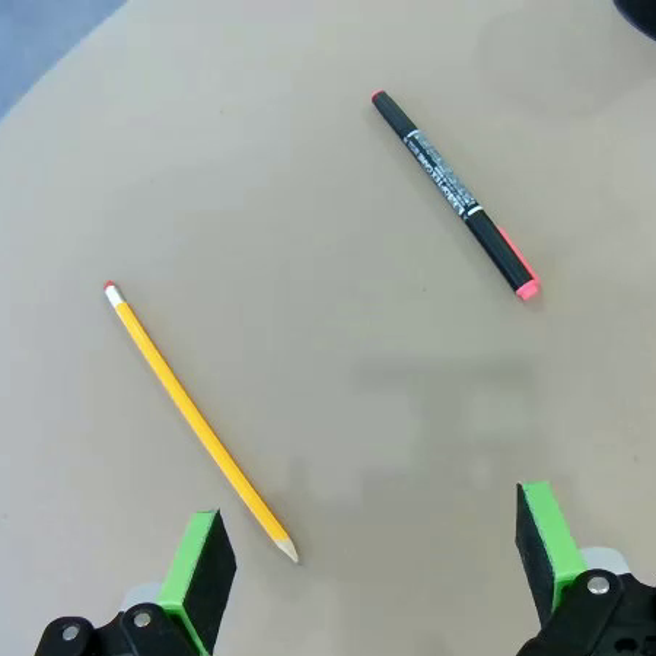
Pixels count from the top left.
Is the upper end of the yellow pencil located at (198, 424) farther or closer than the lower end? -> farther
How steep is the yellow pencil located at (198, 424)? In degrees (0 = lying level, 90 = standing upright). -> 0 degrees
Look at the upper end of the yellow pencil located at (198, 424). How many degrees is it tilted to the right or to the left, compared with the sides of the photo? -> to the left by 35 degrees
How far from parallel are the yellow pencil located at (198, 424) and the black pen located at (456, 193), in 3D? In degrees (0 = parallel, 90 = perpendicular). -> 6 degrees
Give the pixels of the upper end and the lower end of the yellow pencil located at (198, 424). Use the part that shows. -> (107, 282) and (299, 560)
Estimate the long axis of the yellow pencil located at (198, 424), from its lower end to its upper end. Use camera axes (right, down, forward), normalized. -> [-0.61, -0.75, 0.25]
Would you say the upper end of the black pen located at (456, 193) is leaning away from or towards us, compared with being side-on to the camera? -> away from us
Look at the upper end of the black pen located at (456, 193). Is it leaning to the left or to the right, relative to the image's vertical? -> to the left
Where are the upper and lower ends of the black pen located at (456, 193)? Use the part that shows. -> (373, 94) and (533, 295)
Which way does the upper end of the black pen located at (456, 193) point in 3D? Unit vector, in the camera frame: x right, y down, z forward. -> [-0.53, -0.81, 0.26]
